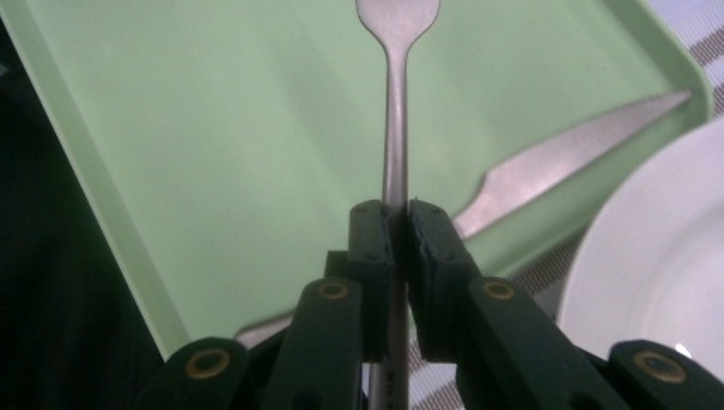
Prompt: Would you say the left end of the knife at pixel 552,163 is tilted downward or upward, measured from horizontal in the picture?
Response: down

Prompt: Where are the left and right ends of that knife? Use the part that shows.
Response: 451,222 and 684,85

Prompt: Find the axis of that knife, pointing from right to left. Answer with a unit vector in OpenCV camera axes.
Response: (-0.86, 0.50, -0.02)

